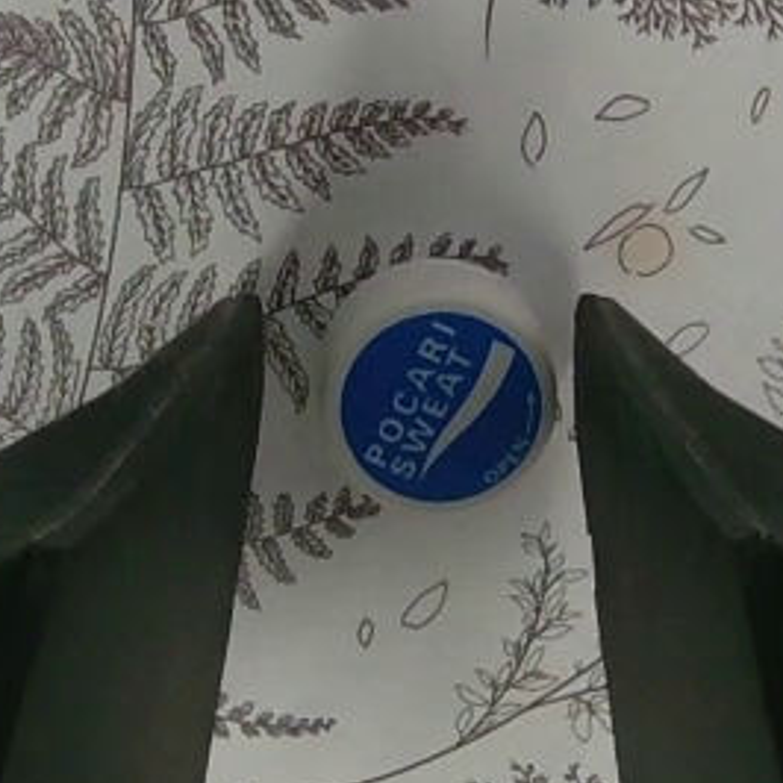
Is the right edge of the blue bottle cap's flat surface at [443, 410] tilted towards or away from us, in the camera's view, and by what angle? 4° away.
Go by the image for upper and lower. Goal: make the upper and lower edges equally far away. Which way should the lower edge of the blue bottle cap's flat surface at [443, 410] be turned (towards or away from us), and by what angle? Turn it 21° towards us.
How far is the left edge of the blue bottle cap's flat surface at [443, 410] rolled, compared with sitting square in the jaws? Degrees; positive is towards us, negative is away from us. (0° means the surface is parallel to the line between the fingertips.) 3
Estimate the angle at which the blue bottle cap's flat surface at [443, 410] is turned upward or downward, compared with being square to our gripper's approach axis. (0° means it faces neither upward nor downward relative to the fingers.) 41° up.
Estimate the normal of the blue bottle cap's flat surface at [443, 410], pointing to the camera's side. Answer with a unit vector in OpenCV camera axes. x=0.02, y=0.34, z=-0.94
